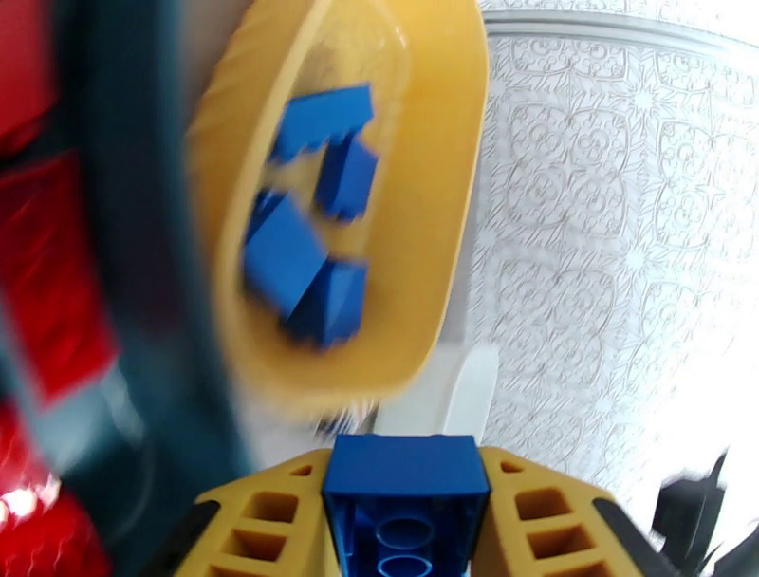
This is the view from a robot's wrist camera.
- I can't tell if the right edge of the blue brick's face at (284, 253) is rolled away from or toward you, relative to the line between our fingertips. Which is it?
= Away from me
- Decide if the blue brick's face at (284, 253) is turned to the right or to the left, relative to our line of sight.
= To the right
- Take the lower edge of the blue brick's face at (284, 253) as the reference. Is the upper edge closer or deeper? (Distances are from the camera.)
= Closer
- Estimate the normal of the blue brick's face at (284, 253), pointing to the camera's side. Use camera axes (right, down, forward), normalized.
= [0.85, 0.15, -0.50]
